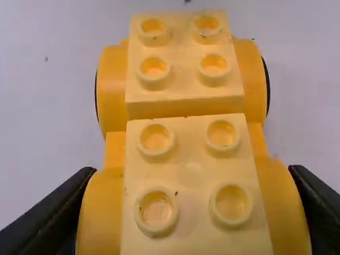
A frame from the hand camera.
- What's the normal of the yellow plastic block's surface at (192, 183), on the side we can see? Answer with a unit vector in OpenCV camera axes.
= x=-0.02, y=-0.47, z=-0.88
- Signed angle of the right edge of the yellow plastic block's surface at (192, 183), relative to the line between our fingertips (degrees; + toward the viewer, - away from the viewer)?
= -3
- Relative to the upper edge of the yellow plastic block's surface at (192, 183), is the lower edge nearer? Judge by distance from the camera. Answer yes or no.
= yes
